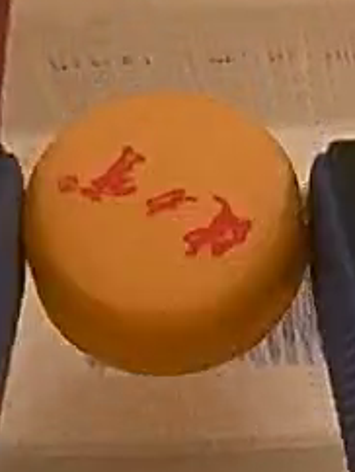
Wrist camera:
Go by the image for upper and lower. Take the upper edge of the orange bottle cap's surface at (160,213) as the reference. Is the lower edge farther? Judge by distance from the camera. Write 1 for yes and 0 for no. 0
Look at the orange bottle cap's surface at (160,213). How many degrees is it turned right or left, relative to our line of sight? 3 degrees left
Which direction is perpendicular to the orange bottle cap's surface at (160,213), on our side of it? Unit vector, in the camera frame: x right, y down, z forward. (-0.04, -0.46, -0.89)
